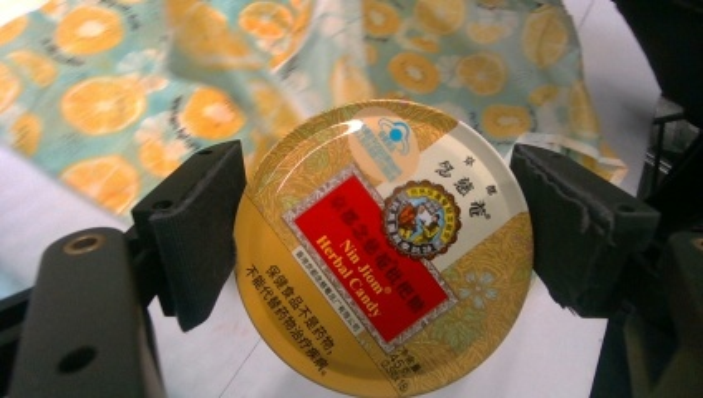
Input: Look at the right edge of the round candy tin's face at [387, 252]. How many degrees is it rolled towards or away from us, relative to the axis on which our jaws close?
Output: 2 deg towards us
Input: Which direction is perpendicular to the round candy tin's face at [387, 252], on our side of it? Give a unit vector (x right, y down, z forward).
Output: x=-0.03, y=0.03, z=-1.00
